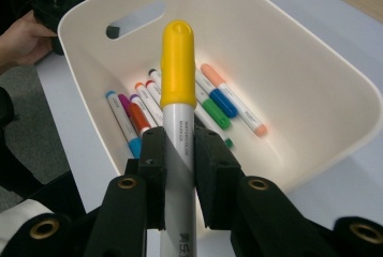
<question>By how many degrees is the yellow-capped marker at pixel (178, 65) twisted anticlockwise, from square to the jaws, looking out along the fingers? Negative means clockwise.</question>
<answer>1</answer>
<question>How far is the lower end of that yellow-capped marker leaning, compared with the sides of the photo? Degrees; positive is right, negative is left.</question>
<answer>3</answer>
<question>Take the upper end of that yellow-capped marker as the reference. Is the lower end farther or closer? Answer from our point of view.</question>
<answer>Closer.</answer>
